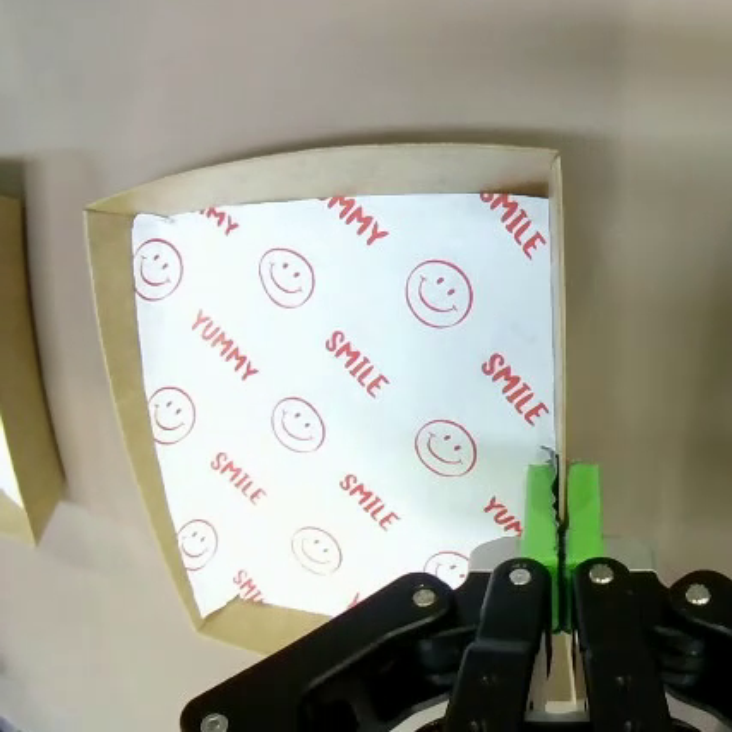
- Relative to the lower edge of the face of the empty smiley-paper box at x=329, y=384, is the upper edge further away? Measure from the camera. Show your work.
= Normal (right, down, forward): [-0.38, 0.30, -0.88]
Result: No
